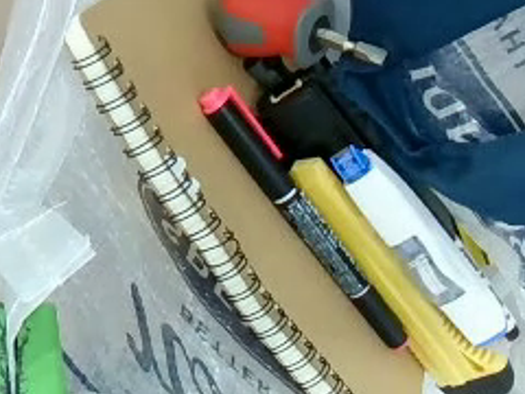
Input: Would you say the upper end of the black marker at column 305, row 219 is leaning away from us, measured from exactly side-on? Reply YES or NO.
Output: NO
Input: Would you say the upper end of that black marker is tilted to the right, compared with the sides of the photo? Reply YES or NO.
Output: NO
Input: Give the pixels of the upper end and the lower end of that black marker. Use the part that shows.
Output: column 208, row 92 and column 399, row 348
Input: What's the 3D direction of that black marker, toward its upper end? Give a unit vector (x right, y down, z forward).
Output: (-0.58, -0.75, -0.30)
